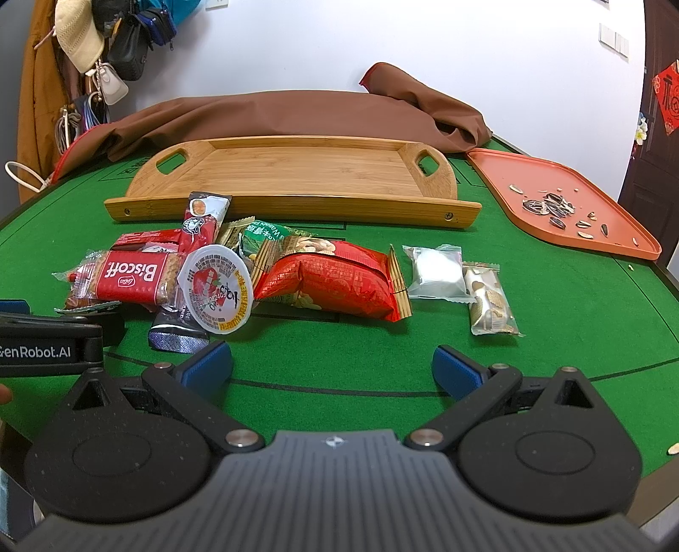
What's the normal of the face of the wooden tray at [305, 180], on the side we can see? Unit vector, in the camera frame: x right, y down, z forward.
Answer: x=0.04, y=-0.81, z=-0.58
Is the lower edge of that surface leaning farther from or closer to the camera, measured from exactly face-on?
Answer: Closer.
